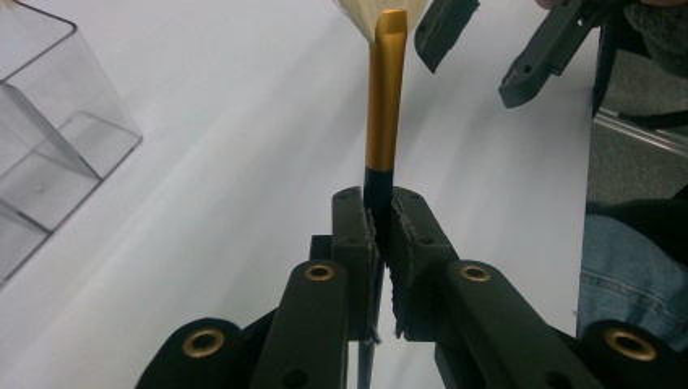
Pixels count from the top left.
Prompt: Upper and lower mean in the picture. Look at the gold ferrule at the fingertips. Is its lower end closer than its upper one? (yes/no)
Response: no

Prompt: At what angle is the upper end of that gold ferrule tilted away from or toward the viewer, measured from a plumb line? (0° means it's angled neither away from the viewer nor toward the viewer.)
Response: 25 degrees away

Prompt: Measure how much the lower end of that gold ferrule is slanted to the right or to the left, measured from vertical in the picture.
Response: 3 degrees left

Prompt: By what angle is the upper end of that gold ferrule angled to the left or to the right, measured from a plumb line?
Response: 13 degrees left

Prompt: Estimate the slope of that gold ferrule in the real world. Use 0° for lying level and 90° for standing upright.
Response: 63 degrees

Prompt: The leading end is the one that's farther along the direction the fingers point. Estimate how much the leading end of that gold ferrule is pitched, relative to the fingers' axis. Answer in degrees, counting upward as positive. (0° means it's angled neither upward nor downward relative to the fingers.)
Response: -74

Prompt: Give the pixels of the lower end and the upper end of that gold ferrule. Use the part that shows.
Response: (381, 171) and (388, 10)

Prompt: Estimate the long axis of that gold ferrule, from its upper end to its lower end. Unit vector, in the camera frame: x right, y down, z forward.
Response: x=0.02, y=0.83, z=0.55

